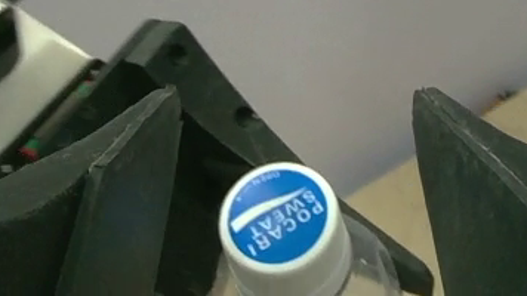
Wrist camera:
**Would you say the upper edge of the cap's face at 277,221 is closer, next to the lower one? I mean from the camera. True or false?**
False

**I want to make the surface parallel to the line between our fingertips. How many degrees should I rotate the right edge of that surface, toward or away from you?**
Turn it 11 degrees away from me

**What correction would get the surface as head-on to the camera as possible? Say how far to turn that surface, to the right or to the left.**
Turn it 13 degrees right

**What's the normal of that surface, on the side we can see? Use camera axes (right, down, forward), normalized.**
x=-0.23, y=-0.49, z=-0.84

